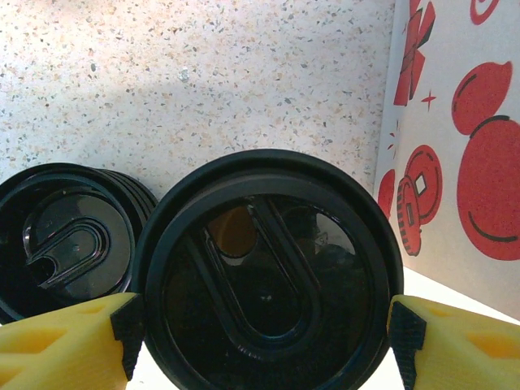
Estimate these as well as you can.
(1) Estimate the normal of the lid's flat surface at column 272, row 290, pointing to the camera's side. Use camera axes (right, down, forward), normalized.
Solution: [-0.03, 0.02, -1.00]
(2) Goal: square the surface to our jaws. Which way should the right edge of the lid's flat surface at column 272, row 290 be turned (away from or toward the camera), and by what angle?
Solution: 0°
